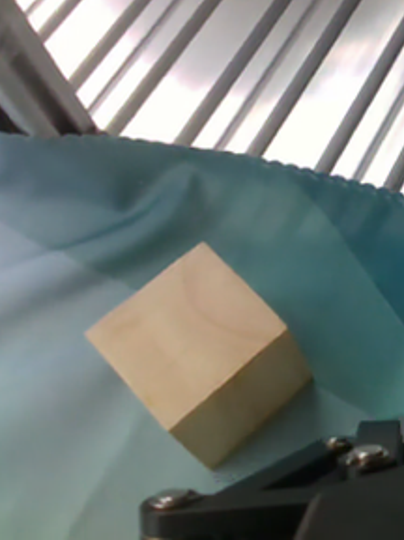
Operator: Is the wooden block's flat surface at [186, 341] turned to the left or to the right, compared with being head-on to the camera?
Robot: Left.
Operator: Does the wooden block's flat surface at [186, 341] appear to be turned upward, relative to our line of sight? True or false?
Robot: True.
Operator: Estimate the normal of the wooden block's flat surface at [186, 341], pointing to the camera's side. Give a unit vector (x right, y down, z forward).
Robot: (-0.26, -0.46, -0.85)
